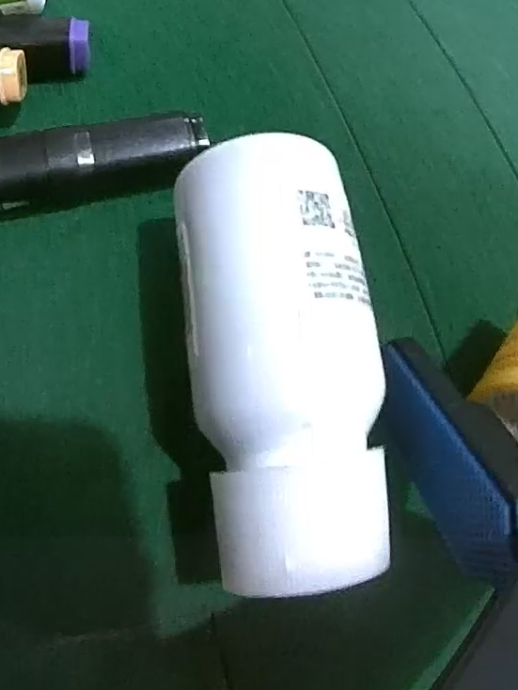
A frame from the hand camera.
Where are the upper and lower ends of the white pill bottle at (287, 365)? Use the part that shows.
(251, 135) and (307, 594)

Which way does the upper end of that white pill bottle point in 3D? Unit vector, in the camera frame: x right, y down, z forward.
[-0.13, -0.98, 0.15]

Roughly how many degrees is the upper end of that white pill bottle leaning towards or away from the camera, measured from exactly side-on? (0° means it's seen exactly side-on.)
away by 8 degrees

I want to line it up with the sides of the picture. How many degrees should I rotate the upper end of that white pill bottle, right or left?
turn it right by 7 degrees

